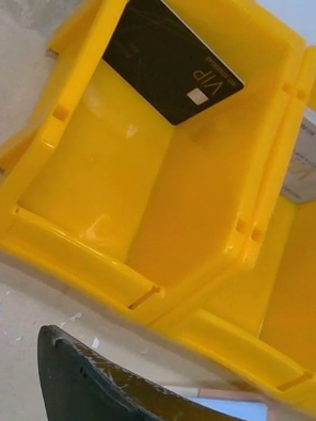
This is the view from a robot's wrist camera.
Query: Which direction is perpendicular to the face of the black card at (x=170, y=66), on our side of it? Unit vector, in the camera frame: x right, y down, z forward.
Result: x=-0.34, y=0.75, z=-0.57
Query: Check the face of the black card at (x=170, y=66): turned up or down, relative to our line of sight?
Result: down
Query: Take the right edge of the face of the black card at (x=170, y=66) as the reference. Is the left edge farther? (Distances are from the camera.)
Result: yes
